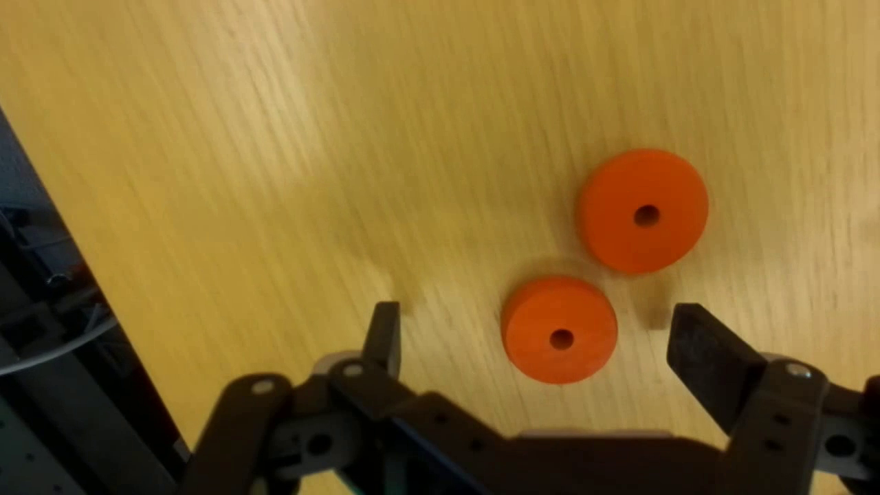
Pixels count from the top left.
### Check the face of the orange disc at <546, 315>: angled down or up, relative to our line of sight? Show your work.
Normal (right, down, forward): x=-0.06, y=0.34, z=-0.94
Result: down

